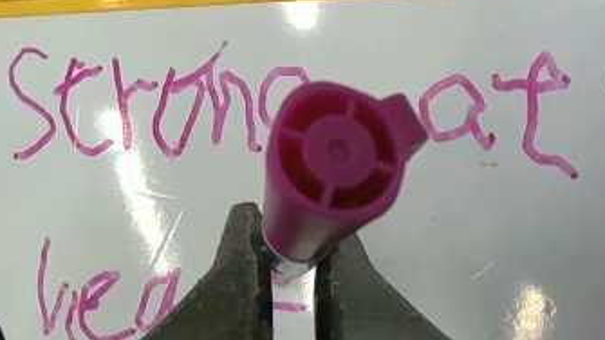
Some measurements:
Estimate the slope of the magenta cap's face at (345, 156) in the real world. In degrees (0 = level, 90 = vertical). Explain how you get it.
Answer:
Normal (right, down, forward): (-0.04, 0.37, -0.93)
Up: (-0.37, -0.40, -0.84)
Result: 49°
